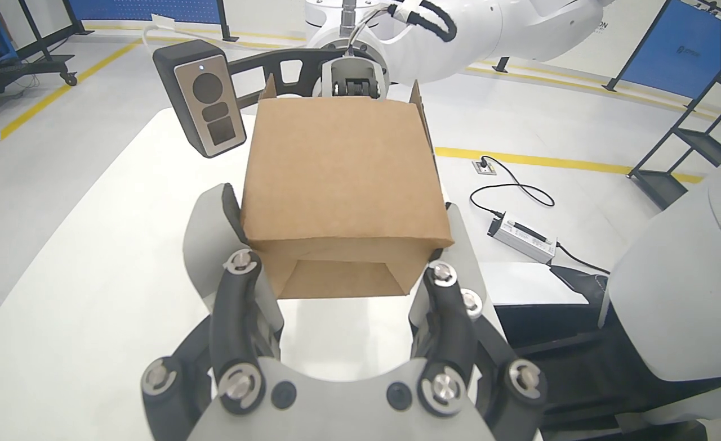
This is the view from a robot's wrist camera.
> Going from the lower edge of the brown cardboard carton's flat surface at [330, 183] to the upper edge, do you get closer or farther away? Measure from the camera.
farther away
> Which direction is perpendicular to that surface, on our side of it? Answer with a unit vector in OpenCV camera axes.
x=0.07, y=-0.45, z=-0.89
